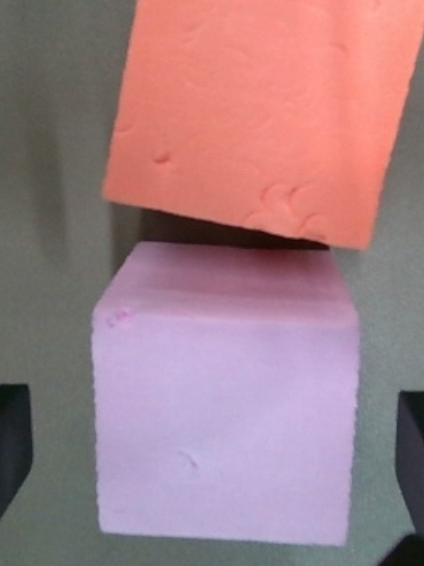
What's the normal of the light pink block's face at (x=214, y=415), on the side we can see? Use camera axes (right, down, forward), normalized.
(-0.08, 0.31, -0.95)
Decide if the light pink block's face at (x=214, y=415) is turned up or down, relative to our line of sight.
down
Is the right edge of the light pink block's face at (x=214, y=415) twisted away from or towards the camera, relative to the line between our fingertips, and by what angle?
1° towards the camera
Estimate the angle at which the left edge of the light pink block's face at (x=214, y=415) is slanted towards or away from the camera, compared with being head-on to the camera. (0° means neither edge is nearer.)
5° away from the camera
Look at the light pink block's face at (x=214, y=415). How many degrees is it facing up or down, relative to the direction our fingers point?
4° down
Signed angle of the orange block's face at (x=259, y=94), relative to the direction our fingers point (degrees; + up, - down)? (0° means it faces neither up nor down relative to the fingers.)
-4
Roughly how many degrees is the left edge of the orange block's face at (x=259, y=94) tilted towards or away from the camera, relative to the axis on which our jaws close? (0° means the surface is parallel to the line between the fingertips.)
1° away from the camera
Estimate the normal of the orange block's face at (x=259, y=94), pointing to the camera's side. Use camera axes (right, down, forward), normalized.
(-0.08, 0.30, -0.95)
